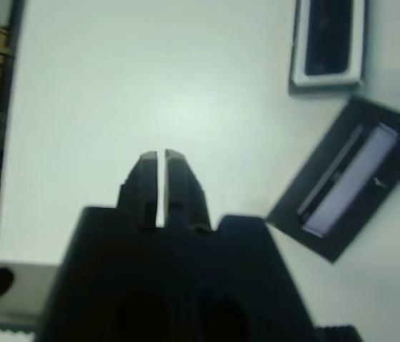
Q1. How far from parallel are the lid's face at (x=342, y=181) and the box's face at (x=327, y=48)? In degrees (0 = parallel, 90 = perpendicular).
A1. 3°

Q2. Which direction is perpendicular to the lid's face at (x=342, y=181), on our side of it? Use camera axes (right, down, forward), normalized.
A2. (-0.38, -0.03, -0.92)

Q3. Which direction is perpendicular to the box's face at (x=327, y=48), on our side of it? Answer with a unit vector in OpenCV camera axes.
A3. (-0.33, -0.02, -0.94)

